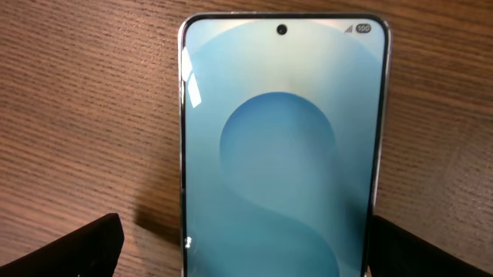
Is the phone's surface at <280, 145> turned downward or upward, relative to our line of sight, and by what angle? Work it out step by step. Normal (right, down, forward): [-0.07, 0.15, -0.99]
Result: 10° down
